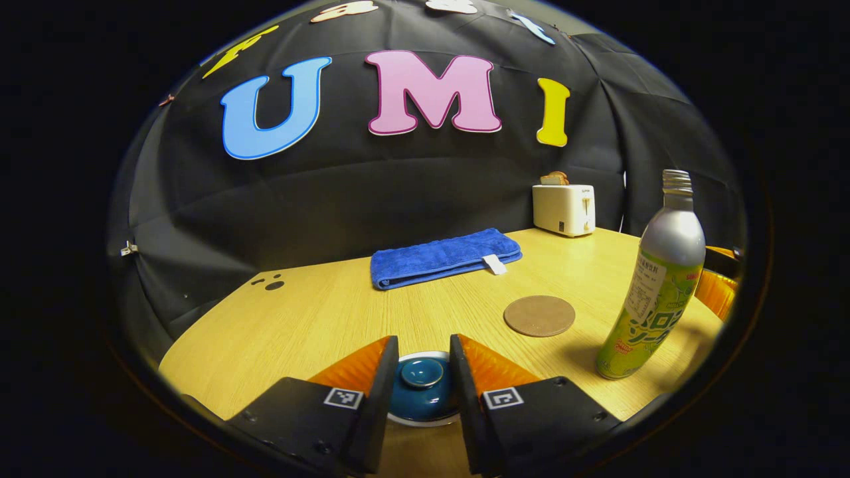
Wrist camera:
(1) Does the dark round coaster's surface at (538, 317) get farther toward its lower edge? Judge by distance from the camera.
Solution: no
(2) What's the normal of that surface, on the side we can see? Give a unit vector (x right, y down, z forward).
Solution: [-0.16, -0.96, -0.21]
